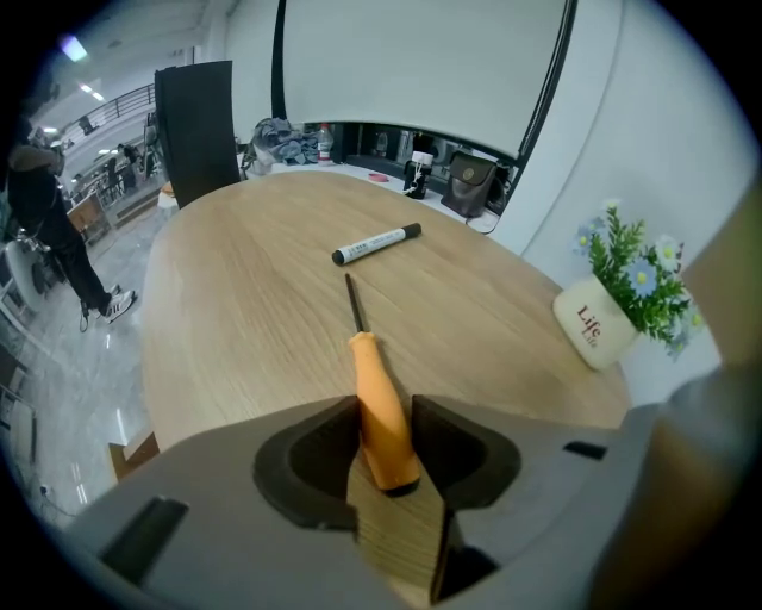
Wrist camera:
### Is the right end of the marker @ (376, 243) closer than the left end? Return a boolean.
False

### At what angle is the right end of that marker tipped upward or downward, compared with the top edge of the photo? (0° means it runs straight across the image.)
Up by 21 degrees.

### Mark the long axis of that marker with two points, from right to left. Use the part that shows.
(420, 227) and (332, 260)

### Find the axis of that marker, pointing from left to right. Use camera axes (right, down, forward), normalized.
(0.71, -0.47, 0.52)

